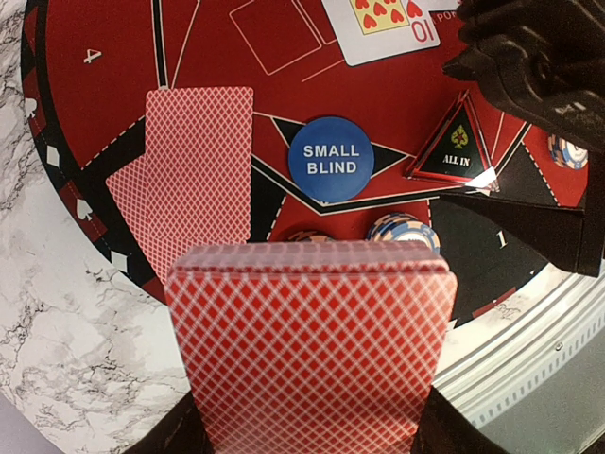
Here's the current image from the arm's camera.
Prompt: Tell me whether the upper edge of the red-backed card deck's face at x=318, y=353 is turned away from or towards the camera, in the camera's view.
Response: Towards.

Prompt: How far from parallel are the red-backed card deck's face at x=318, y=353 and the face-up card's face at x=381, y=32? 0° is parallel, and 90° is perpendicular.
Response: 5°.

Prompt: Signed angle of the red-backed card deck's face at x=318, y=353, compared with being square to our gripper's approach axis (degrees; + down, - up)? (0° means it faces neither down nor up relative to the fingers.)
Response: -8

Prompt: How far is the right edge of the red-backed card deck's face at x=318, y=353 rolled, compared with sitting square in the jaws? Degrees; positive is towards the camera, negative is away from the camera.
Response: -1

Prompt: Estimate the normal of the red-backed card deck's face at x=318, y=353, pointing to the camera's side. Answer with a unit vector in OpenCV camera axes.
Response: [-0.01, 0.27, -0.96]

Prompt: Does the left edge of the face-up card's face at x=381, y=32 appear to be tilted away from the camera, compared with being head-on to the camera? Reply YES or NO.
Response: NO

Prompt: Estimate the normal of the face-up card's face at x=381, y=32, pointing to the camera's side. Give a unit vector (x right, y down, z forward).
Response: [0.08, 0.27, -0.96]

